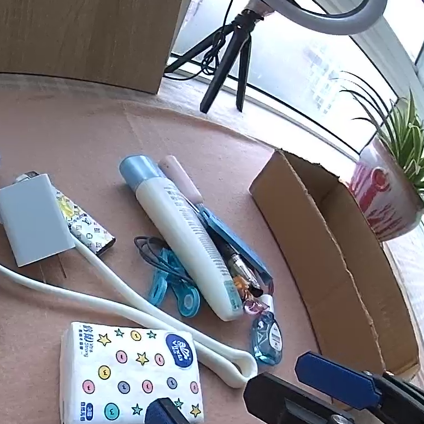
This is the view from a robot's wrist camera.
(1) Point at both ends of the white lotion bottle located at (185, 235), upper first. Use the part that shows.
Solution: (127, 156) and (235, 319)
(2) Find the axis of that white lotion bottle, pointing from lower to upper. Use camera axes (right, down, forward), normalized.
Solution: [-0.56, -0.74, 0.37]
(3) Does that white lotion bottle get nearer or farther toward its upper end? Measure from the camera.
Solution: Farther
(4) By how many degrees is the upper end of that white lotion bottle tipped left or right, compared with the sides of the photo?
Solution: 33° left
